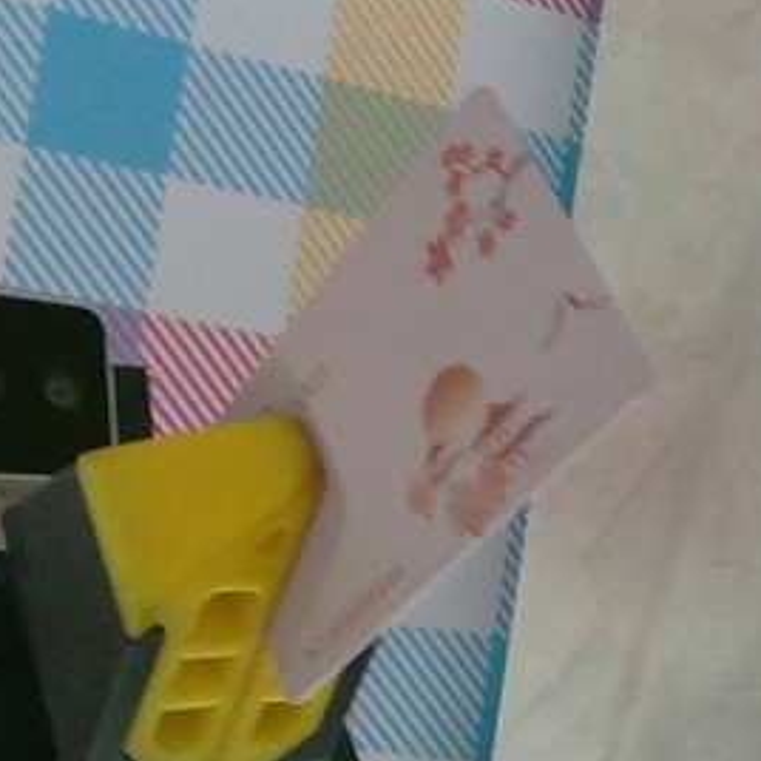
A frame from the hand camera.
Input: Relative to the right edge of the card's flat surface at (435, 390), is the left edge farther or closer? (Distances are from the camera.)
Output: farther
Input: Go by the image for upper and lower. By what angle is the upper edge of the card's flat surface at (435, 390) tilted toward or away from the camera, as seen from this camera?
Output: 7° away
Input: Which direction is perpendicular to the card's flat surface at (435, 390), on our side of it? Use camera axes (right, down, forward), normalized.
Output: x=-0.75, y=-0.09, z=-0.65
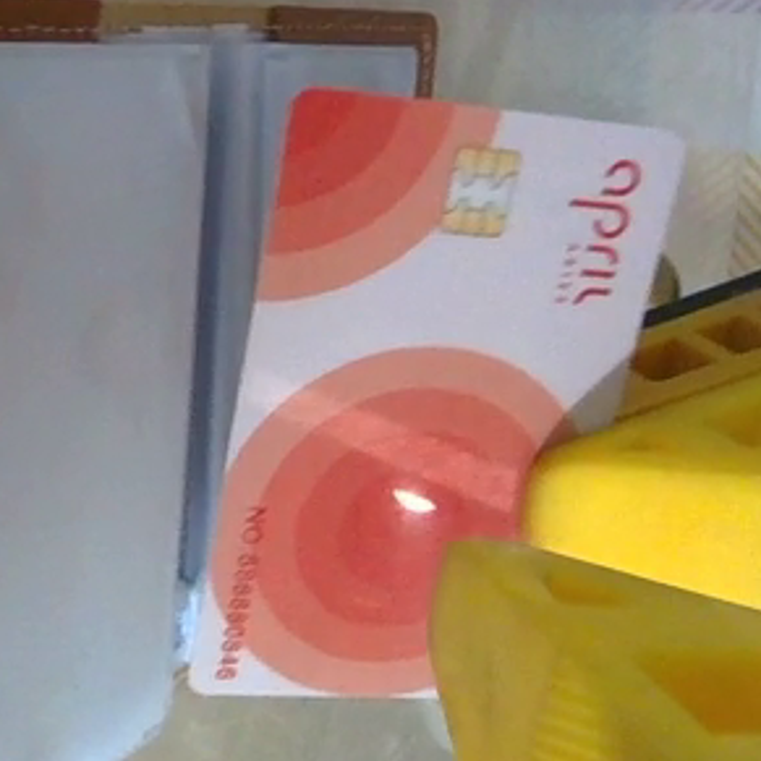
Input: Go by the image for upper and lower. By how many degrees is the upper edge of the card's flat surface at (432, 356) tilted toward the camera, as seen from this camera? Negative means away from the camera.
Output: 24
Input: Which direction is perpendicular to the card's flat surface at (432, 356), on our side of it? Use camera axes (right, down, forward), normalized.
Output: x=0.27, y=0.41, z=-0.87
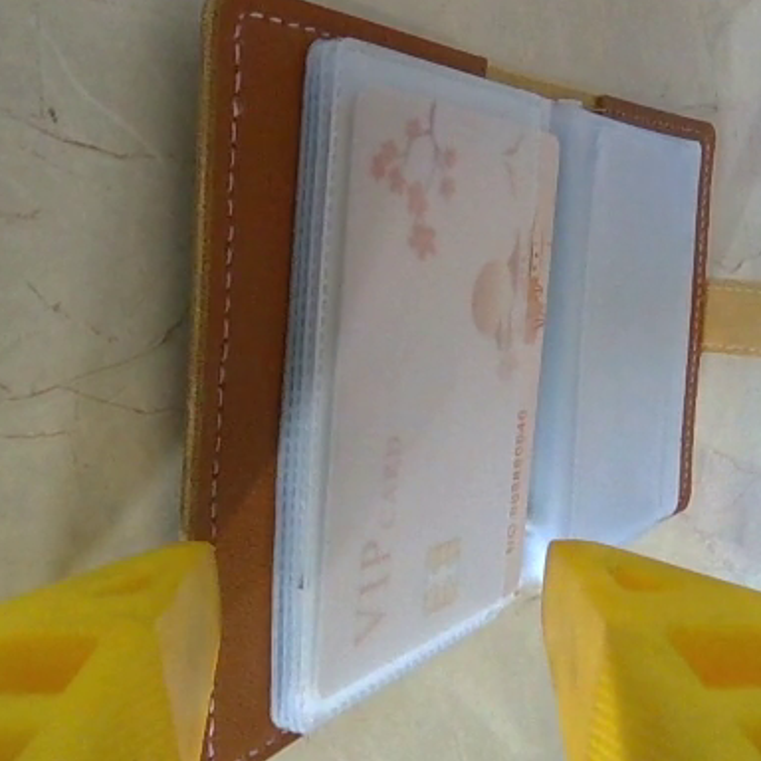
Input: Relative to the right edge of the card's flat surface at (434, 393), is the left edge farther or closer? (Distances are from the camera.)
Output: closer
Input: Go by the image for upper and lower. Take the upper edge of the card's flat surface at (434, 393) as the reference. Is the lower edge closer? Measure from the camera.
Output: no
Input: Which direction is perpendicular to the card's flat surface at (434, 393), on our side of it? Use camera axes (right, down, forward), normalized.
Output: x=0.73, y=0.18, z=-0.66
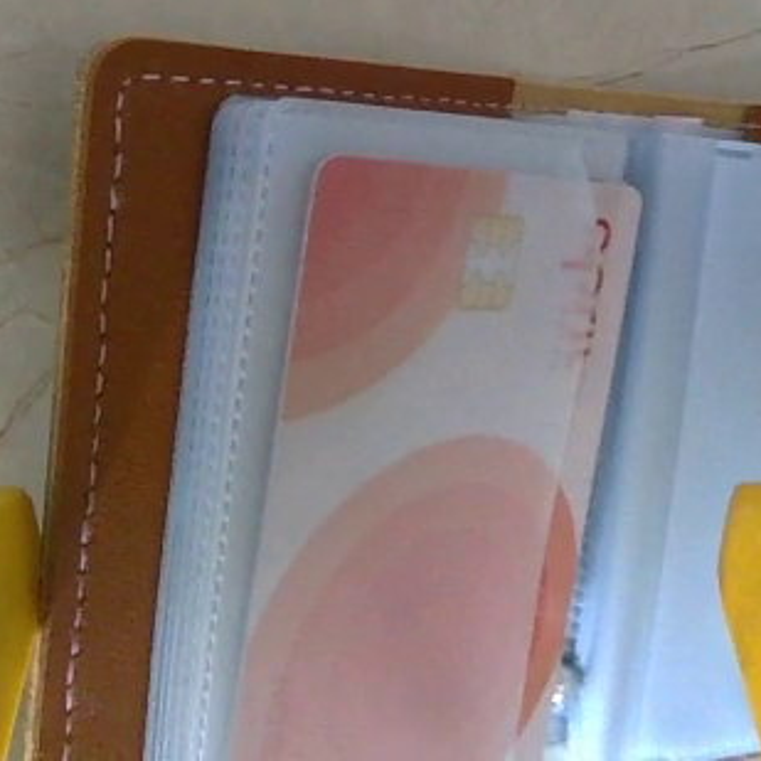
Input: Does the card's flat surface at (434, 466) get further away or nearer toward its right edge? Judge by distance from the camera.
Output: further away
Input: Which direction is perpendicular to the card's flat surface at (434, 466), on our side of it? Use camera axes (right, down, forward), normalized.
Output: x=0.55, y=0.32, z=-0.77
